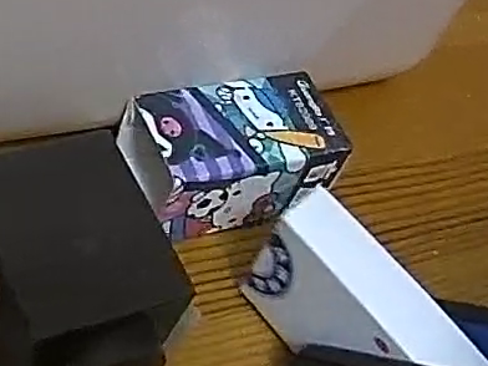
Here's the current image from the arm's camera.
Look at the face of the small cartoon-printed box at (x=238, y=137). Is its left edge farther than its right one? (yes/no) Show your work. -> Normal (right, down, forward): [0.39, -0.55, -0.74]
Result: no
